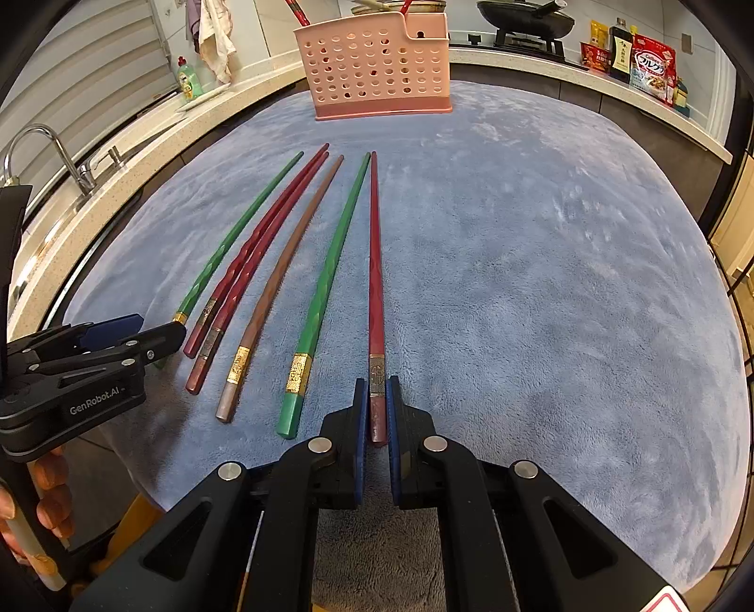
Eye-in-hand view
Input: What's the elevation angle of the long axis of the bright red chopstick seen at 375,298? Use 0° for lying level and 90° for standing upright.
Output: 0°.
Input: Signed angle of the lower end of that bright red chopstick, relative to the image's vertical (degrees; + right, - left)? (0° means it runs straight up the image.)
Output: 1
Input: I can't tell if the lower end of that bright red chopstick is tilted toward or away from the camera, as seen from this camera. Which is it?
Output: Toward.
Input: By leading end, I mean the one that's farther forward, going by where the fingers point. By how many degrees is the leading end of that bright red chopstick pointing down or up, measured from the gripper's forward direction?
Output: Up by 42°.
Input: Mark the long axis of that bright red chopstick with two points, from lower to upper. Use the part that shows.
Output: 378,446 and 373,151
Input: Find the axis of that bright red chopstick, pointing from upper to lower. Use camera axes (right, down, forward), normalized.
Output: [0.01, 0.82, -0.58]
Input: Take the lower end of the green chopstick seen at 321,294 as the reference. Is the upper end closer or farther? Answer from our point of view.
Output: Farther.
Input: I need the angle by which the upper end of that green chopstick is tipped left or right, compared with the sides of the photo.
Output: Right by 17°.
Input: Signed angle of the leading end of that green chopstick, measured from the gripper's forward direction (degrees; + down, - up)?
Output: -42
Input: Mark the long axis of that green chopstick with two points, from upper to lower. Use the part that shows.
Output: 369,153 and 284,438
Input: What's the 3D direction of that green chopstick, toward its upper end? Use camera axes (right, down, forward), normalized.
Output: [0.13, -0.81, 0.57]
